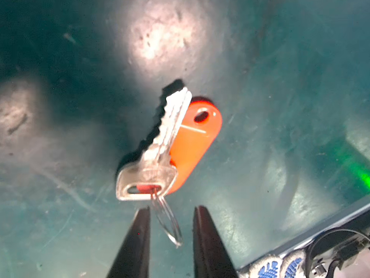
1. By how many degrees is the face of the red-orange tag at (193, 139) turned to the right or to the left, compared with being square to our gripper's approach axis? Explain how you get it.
Normal (right, down, forward): [0.36, 0.70, -0.62]
Fingers: [-0.06, -0.64, 0.76]
Result: 18° right
